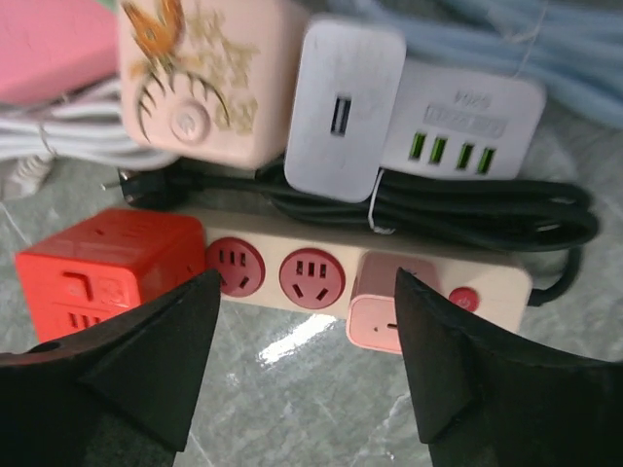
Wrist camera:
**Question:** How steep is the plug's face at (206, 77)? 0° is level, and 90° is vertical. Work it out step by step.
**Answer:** Normal (right, down, forward): x=-0.20, y=0.37, z=-0.91
Up: x=-0.19, y=0.35, z=-0.92
Result: 1°

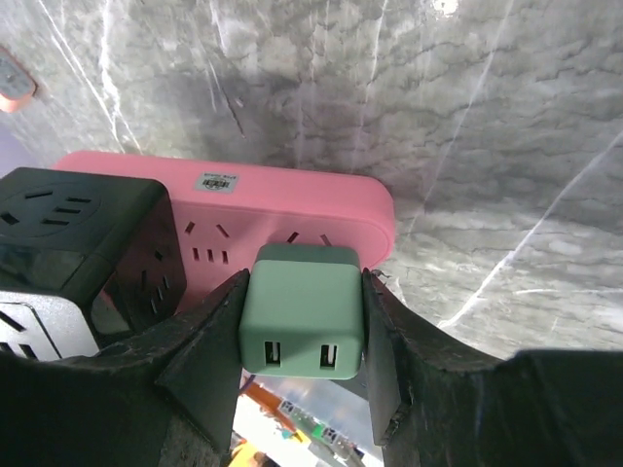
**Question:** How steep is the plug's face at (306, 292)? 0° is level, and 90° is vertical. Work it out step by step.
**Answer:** Normal (right, down, forward): x=0.01, y=-0.75, z=-0.66
Up: x=-0.55, y=0.69, z=-0.47
Result: 78°

